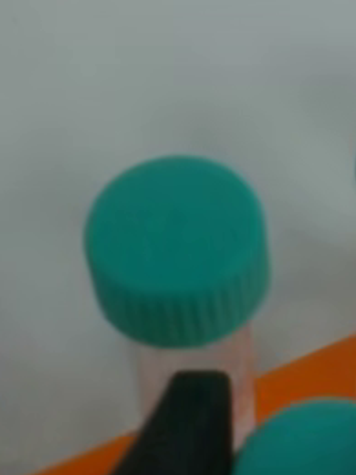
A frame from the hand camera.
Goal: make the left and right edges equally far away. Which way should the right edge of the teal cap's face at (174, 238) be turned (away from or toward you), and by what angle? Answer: Turn it away from me by 4°
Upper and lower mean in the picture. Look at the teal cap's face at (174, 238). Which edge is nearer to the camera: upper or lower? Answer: Lower
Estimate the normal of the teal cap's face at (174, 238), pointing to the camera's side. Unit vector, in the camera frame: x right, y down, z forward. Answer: x=-0.06, y=-0.48, z=-0.88
